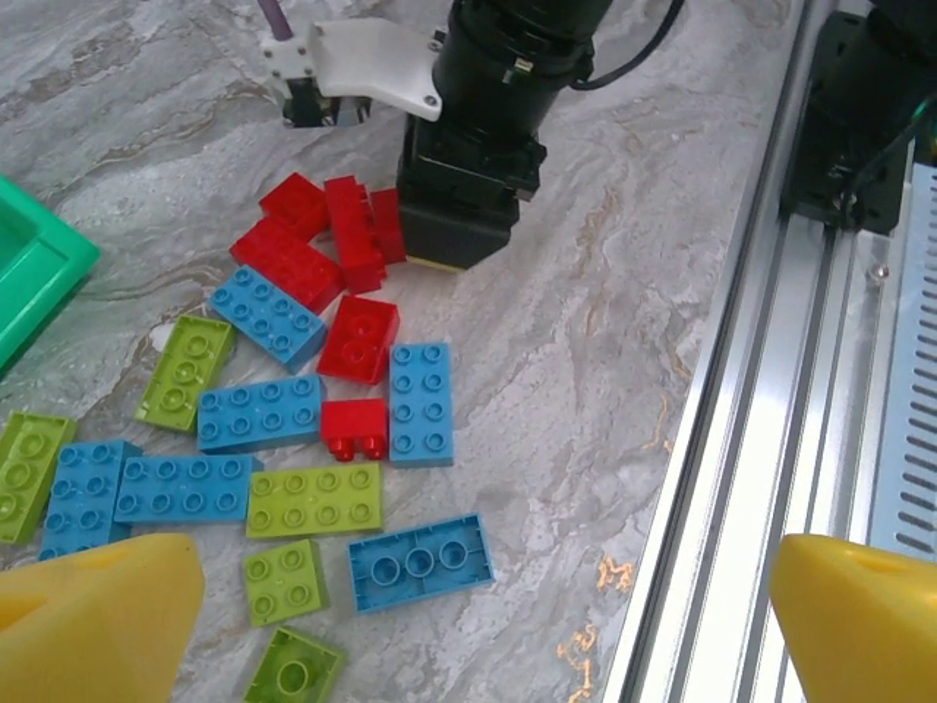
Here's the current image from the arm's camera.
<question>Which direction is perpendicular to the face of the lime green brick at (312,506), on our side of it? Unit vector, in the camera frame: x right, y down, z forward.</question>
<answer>(-0.01, -0.41, -0.91)</answer>
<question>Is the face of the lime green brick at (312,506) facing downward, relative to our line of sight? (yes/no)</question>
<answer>No.</answer>
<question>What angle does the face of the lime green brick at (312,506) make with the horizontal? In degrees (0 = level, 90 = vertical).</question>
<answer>0 degrees.</answer>
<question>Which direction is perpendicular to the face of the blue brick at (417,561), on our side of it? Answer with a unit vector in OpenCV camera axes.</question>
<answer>(-0.04, -0.49, -0.87)</answer>
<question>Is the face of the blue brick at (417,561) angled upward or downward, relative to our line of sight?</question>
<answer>Up.</answer>
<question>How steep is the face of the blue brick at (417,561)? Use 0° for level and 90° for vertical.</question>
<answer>6 degrees.</answer>
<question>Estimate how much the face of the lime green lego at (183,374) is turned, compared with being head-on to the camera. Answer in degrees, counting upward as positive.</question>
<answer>24</answer>
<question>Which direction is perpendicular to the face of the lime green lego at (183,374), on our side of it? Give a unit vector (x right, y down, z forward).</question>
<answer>(0.02, -0.41, -0.91)</answer>
